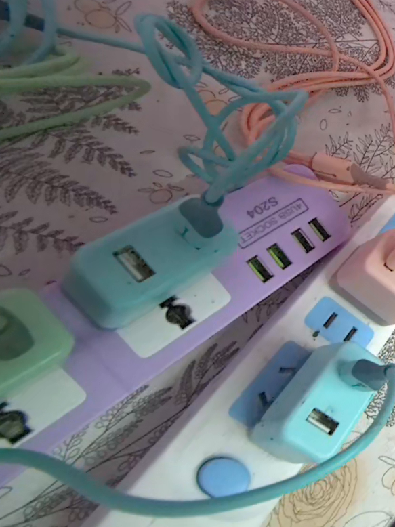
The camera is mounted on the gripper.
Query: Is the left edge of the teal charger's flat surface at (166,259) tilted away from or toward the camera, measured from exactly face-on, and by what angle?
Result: toward by 6 degrees
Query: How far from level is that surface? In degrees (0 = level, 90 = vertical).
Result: 5 degrees
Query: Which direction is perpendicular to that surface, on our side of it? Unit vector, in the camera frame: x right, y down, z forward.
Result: x=0.13, y=-0.12, z=-0.98
